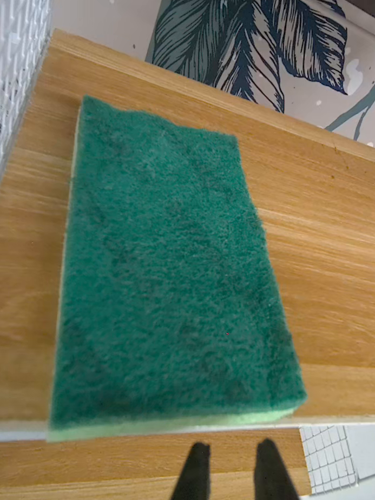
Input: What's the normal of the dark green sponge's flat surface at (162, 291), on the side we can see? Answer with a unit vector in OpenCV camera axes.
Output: [0.29, -0.57, -0.76]
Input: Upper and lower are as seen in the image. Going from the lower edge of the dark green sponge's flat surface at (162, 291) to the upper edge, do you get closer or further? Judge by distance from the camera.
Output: Further.
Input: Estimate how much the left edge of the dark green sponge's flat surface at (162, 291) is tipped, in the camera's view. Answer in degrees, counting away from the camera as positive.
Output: -16
